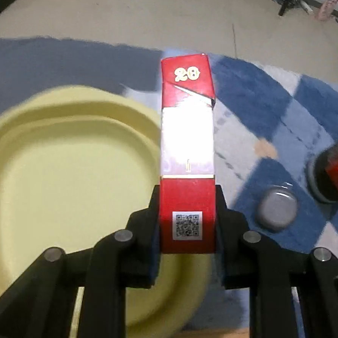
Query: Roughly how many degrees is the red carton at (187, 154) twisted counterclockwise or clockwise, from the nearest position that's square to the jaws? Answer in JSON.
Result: {"direction": "CCW", "degrees": 1}
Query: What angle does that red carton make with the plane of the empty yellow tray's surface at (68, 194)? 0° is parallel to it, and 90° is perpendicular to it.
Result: 12°
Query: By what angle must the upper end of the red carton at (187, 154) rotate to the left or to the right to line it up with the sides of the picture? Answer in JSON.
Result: {"turn": "right", "degrees": 1}
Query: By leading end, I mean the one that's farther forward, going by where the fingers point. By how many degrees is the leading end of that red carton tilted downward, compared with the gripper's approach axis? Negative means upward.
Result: -62
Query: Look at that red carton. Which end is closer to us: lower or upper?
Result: the lower end
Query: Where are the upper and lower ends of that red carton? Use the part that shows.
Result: (185, 54) and (187, 254)
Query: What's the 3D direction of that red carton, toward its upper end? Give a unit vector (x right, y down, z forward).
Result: (0.00, -1.00, 0.08)
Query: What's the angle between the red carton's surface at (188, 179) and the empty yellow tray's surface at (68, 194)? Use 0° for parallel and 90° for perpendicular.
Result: 14°
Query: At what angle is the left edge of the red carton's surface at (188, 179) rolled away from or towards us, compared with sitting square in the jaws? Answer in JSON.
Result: {"direction": "away", "degrees": 1}
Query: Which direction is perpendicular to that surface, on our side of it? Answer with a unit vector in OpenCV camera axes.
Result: (-0.08, -0.08, -0.99)
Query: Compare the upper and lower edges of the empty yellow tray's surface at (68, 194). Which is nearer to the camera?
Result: the lower edge
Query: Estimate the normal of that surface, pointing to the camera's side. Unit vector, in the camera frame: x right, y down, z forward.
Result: (0.07, -0.28, -0.96)
